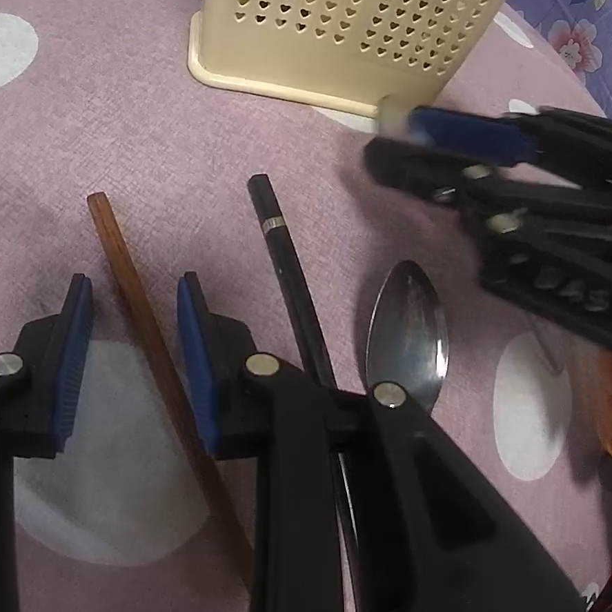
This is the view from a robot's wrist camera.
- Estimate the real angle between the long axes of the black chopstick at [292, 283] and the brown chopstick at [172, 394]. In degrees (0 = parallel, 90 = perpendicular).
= 10 degrees
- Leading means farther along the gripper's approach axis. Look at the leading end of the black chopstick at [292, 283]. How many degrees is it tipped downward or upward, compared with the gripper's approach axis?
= Up by 41 degrees
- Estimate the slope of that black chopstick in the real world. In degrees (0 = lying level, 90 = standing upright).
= 2 degrees
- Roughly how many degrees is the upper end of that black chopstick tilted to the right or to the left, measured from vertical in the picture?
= Left by 18 degrees
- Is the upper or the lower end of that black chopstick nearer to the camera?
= Lower
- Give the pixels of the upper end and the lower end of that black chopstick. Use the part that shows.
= [254, 175] and [325, 392]
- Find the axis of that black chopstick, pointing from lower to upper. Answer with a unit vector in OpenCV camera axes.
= [-0.32, -0.93, 0.16]
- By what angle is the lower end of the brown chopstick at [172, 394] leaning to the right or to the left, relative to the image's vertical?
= Right by 23 degrees
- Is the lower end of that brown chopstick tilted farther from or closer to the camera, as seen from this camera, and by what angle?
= Closer by 2 degrees
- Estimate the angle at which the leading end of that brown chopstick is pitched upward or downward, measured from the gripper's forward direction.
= Up by 42 degrees
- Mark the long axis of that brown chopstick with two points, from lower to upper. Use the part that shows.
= [257, 586] and [93, 192]
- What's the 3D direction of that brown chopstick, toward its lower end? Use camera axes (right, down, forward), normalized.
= [0.47, 0.88, -0.08]
